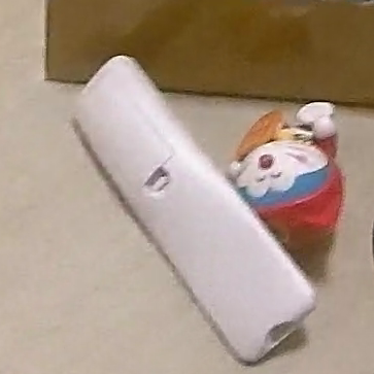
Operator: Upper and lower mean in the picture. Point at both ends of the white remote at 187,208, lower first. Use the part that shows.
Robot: 286,340 and 91,73
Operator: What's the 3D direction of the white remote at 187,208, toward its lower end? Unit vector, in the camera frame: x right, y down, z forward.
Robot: (0.54, 0.73, -0.42)
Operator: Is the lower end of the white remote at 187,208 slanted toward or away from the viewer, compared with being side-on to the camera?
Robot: toward
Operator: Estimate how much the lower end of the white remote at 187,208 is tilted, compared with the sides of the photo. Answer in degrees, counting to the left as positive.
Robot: -36
